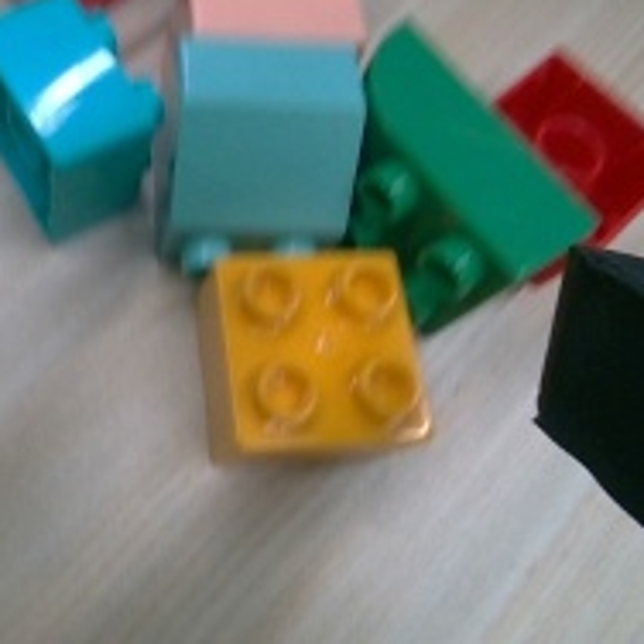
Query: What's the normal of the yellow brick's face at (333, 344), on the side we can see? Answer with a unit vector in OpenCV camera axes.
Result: [0.34, -0.28, -0.90]
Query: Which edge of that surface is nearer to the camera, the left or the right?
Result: left
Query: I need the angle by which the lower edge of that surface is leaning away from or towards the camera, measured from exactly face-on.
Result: 16° towards
